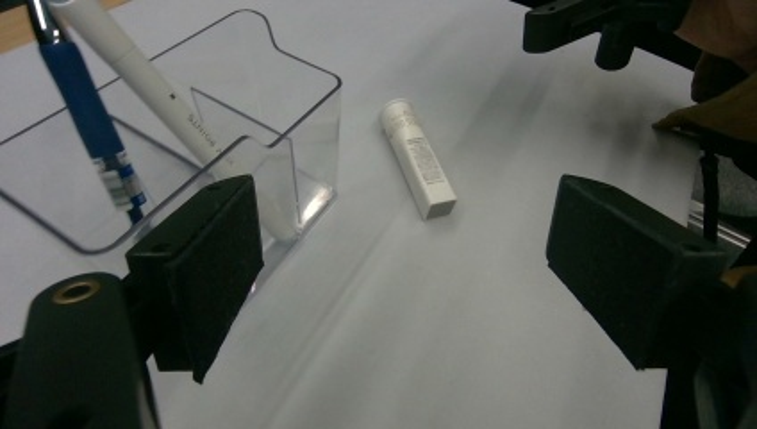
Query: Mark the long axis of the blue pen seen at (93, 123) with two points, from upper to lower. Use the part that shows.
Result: (31, 0) and (141, 220)
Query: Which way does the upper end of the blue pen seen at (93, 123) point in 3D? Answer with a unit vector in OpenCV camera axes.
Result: (-0.15, -0.88, -0.46)
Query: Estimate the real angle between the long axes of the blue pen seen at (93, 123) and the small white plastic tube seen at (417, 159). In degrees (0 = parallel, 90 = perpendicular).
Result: 56°.
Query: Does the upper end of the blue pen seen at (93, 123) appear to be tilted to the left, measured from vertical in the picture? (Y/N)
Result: Y
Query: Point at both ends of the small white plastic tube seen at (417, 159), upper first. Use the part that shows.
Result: (392, 100) and (441, 216)
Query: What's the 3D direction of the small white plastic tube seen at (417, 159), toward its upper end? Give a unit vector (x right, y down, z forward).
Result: (-0.28, -0.84, 0.47)
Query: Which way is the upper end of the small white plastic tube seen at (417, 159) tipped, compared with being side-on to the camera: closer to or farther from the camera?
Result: Farther.
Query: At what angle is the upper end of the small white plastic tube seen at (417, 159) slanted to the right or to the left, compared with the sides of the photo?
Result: 23° left.
